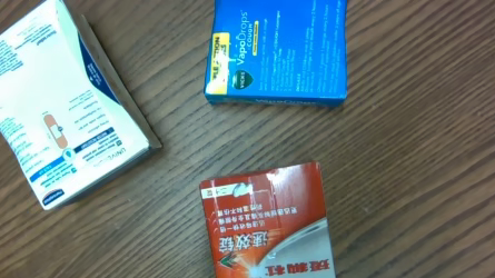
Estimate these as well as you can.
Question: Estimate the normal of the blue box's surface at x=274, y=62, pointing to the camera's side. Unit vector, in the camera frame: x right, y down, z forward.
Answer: x=-0.02, y=-0.03, z=-1.00

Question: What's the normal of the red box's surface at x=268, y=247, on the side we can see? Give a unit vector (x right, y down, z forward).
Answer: x=-0.03, y=-0.10, z=-0.99

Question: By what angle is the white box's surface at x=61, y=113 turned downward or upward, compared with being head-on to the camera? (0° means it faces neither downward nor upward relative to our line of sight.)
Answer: upward by 11°

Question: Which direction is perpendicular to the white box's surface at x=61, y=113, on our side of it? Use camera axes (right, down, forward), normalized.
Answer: x=0.04, y=-0.13, z=-0.99

